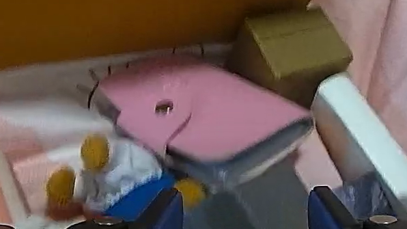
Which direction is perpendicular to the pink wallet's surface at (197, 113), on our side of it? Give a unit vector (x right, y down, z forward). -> x=0.00, y=-0.82, z=-0.57
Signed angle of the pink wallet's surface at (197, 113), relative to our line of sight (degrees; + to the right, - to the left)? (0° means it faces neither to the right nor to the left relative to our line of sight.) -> 0
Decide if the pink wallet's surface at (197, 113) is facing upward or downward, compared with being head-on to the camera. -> Up.
